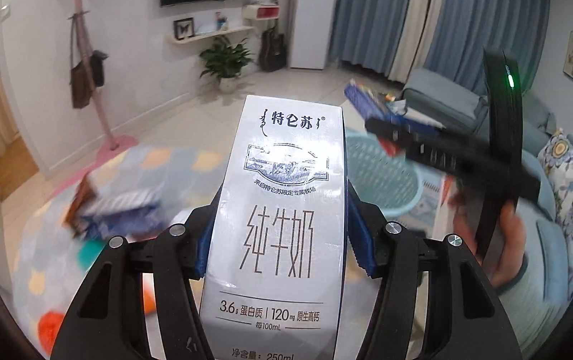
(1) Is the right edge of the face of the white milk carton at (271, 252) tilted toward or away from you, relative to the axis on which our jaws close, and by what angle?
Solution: away by 2°
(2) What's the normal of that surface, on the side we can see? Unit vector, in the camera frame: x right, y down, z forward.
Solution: x=0.05, y=-0.45, z=-0.89
